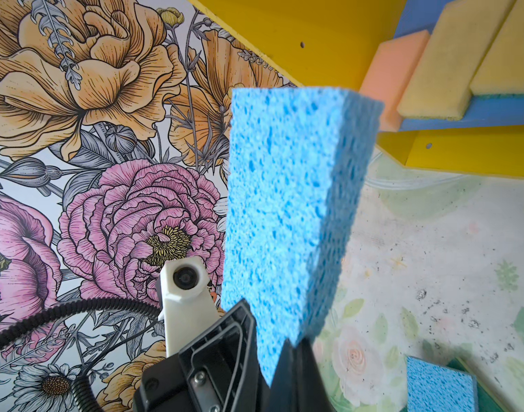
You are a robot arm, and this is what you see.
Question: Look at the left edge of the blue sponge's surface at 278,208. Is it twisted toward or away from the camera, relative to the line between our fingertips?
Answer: away from the camera

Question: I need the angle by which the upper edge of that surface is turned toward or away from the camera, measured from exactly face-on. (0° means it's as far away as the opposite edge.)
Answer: 8 degrees toward the camera

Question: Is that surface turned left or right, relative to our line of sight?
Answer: left

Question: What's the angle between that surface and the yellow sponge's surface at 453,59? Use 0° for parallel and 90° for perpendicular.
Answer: 21 degrees

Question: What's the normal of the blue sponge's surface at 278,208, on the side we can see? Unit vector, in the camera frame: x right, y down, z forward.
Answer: [-0.86, 0.08, -0.51]

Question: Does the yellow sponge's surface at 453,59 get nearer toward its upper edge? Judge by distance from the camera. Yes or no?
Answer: no

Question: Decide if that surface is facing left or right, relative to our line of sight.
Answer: left

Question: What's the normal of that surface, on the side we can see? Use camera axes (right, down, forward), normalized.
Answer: [-0.86, -0.28, -0.43]

